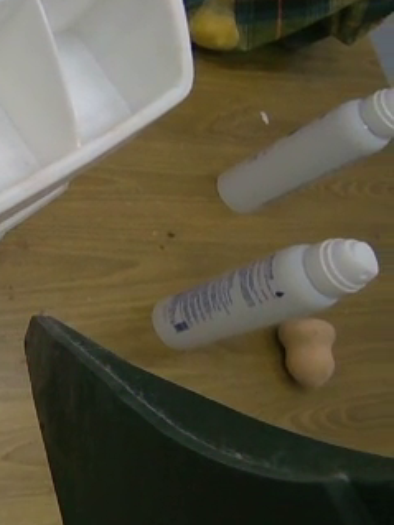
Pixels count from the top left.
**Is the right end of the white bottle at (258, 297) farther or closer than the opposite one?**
closer

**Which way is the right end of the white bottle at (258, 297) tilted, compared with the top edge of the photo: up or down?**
up

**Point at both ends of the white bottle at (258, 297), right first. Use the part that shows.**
(375, 255) and (157, 333)

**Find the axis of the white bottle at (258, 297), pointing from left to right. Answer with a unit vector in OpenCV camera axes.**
x=0.71, y=-0.36, z=-0.61

